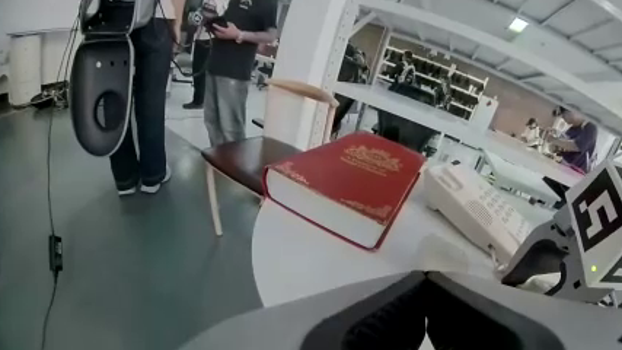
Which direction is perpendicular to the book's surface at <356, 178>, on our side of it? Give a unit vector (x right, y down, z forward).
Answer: x=0.11, y=-0.87, z=-0.49
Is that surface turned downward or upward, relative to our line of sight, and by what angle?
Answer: 61° upward.
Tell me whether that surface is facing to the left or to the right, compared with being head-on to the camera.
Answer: To the right.
